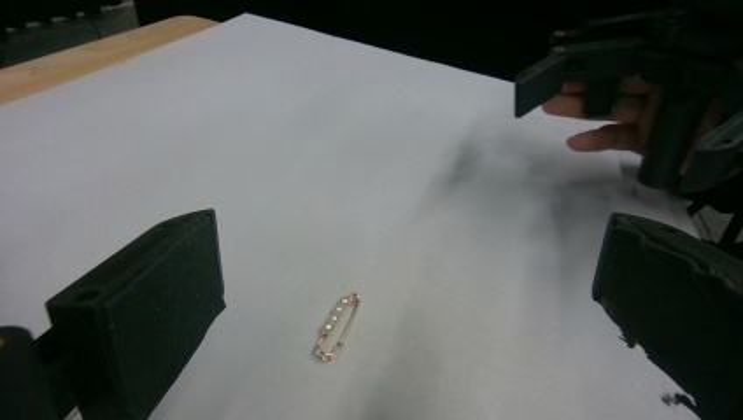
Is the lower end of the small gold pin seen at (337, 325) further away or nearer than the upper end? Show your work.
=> Ends: lower (320, 359); upper (353, 292)
Axis, upper to lower (right, down, forward): x=-0.33, y=0.59, z=-0.74
Result: Nearer.
